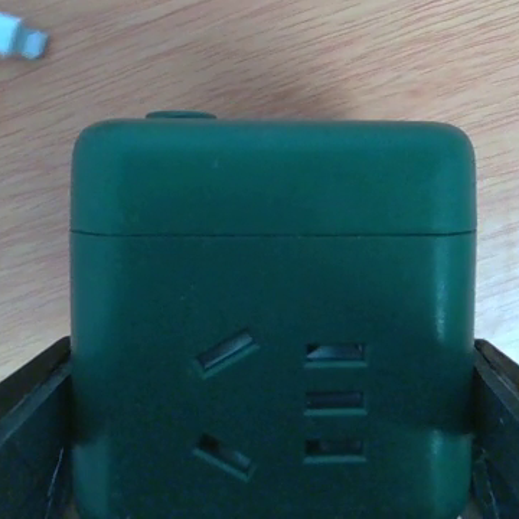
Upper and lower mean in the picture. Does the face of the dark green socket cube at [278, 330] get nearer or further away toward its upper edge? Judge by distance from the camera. nearer
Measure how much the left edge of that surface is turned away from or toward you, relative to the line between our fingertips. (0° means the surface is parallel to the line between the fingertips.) 2 degrees toward
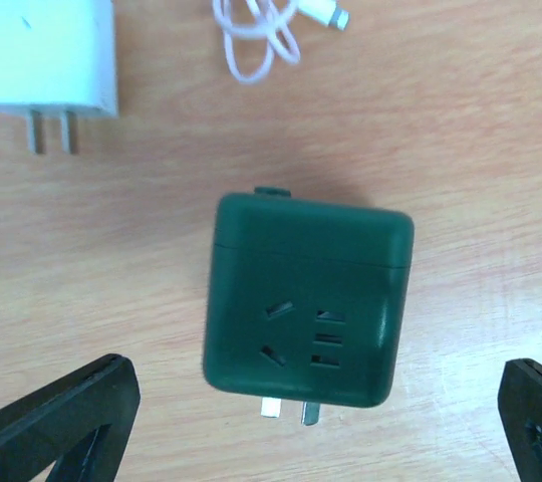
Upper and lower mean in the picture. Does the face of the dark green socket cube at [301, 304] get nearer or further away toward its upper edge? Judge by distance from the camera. nearer
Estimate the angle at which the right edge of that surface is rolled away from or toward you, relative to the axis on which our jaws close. 0 degrees
